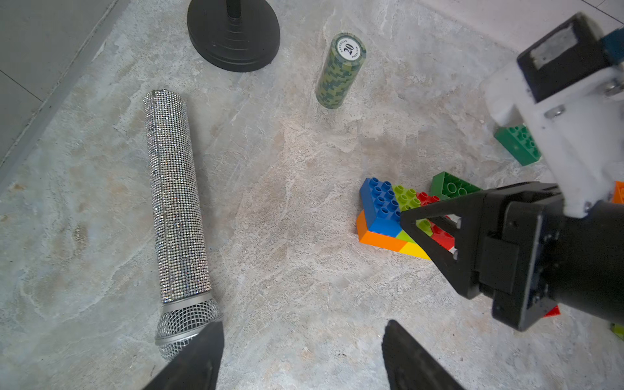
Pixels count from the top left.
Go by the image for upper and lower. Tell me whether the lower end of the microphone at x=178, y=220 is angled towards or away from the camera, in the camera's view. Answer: Towards
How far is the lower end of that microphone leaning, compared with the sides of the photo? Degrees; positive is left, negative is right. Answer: -6
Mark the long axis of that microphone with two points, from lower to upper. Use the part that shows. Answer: x=191, y=353 and x=165, y=89
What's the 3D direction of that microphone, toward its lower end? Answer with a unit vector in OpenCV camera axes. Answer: (0.26, 0.93, -0.28)
